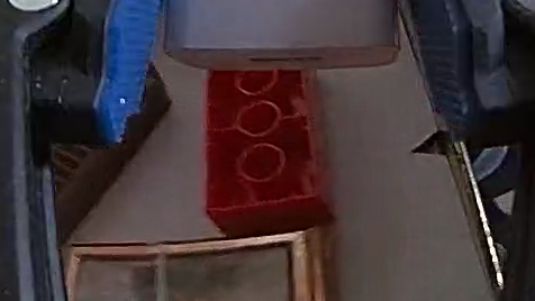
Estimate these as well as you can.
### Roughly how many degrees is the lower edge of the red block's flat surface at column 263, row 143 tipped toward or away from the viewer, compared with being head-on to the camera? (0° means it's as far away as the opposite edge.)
30 degrees toward

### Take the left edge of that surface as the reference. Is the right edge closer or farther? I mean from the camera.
closer

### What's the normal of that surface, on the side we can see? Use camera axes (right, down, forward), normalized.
[-0.30, -0.47, -0.83]

